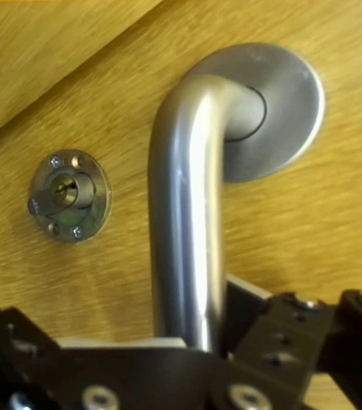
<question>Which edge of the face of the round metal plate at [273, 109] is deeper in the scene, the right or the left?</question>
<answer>left</answer>
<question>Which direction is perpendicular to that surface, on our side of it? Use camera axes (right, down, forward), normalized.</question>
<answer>[-0.34, 0.06, -0.94]</answer>
